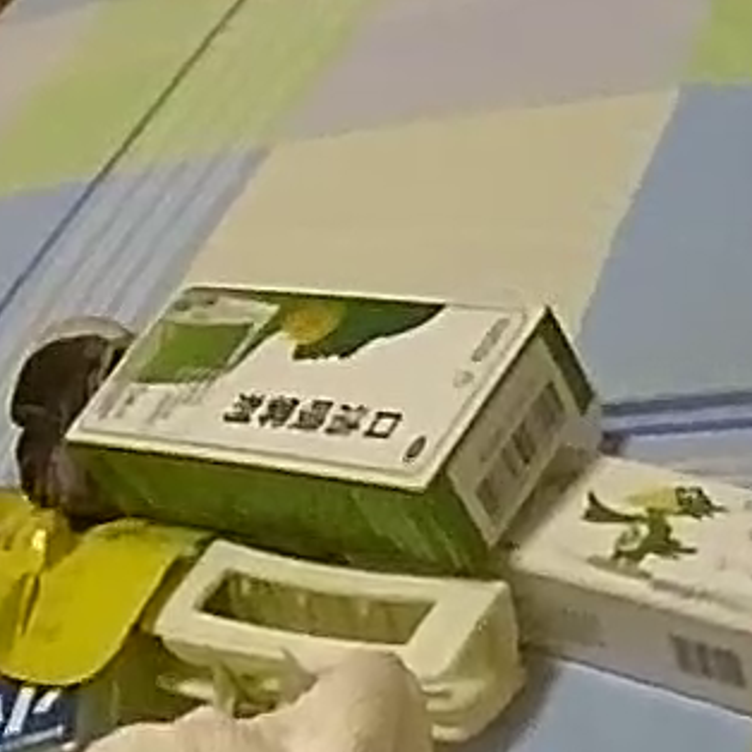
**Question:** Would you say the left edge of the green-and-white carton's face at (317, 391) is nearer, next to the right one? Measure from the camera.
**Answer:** no

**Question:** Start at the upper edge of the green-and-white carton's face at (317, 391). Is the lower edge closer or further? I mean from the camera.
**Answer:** closer

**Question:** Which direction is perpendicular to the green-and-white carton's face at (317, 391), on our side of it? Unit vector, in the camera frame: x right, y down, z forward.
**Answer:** x=-0.41, y=-0.69, z=-0.59

